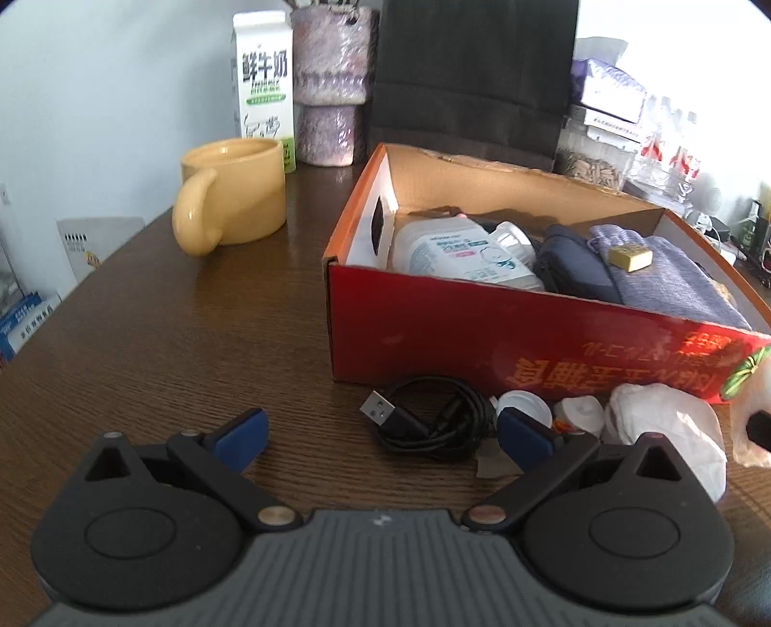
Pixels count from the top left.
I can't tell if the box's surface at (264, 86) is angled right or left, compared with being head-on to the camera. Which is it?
Right.
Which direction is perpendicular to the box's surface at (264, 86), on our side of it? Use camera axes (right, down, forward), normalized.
x=0.49, y=0.56, z=-0.66
